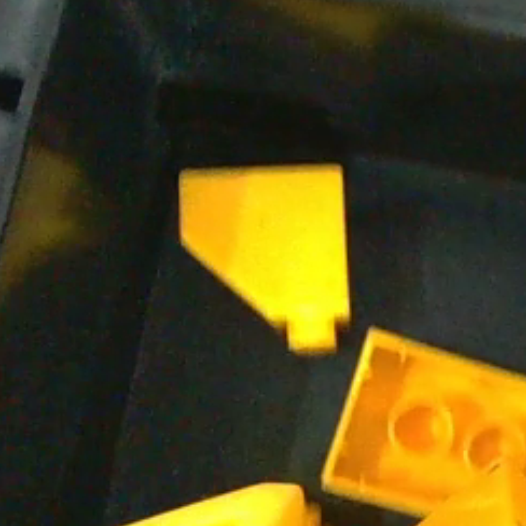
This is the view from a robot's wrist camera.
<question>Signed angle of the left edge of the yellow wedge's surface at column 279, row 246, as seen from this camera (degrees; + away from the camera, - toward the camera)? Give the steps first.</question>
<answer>Normal (right, down, forward): [-0.09, -0.12, -0.99]
Result: 4</answer>
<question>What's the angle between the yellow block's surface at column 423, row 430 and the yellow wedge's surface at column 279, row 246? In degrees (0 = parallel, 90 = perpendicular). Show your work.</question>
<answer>Normal (right, down, forward): [-0.14, -0.19, -0.97]
Other normal: [-0.09, -0.12, -0.99]
Result: 5 degrees</answer>
